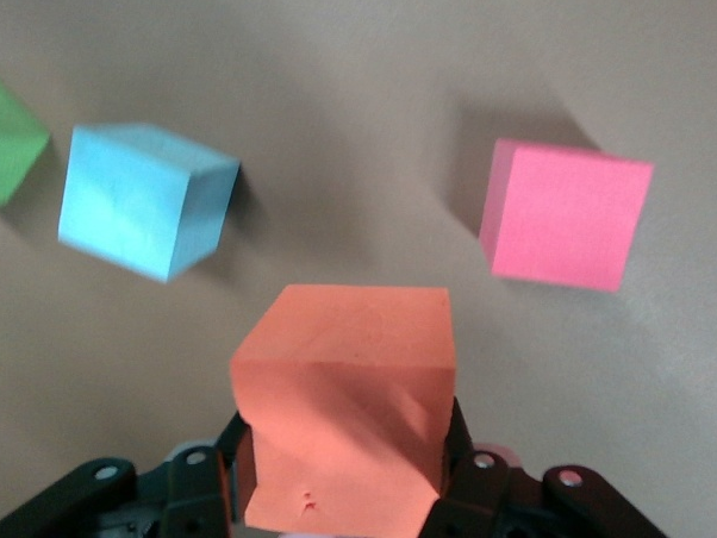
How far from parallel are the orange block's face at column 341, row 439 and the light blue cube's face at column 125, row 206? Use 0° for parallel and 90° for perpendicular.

1 degree

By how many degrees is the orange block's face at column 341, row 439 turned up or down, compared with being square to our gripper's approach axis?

13 degrees down

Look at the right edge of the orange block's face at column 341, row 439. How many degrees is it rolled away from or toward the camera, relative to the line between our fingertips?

5 degrees toward the camera

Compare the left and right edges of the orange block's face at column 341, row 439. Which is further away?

the left edge

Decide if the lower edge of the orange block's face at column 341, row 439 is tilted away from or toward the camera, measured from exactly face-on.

away from the camera

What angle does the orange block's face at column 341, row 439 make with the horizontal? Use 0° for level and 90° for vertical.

2 degrees

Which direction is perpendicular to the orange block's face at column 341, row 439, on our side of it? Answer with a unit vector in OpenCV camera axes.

[-0.13, 0.33, -0.94]

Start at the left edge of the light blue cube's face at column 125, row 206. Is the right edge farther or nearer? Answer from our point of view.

nearer

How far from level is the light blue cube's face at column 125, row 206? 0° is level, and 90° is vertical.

1 degree

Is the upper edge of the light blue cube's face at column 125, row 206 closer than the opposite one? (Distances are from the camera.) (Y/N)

Y

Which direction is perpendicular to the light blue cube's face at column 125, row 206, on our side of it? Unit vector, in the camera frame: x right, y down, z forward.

[-0.14, 0.33, -0.93]

